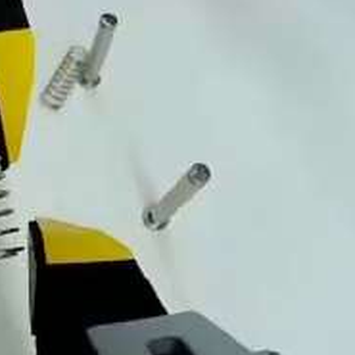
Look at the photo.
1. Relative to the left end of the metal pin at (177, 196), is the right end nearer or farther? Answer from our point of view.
Nearer.
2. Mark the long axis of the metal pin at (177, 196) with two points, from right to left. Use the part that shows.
(207, 166) and (146, 225)
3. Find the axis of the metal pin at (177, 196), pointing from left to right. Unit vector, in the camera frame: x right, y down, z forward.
x=0.43, y=-0.45, z=-0.78
